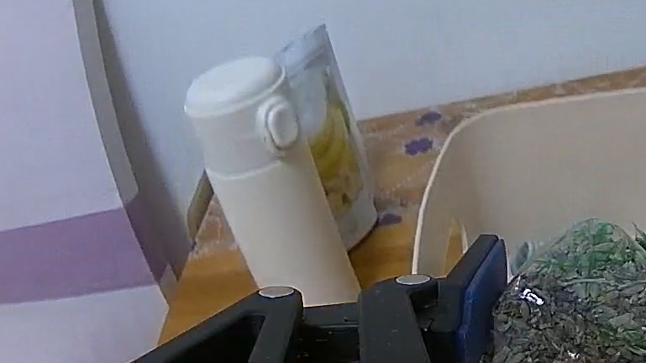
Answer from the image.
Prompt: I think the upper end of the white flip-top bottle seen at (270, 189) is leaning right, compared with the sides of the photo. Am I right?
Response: no

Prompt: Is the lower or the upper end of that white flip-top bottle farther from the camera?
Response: lower

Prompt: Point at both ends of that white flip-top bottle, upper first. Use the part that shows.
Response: (229, 61) and (322, 314)

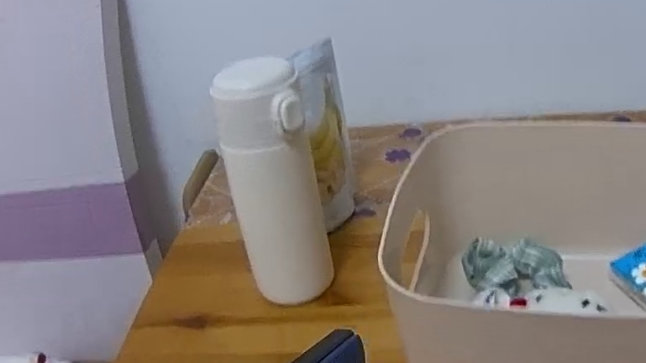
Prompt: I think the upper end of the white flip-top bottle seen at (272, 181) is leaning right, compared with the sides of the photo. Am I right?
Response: no

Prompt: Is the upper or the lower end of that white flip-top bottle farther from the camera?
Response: lower

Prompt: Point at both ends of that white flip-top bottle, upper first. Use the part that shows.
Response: (249, 58) and (301, 303)

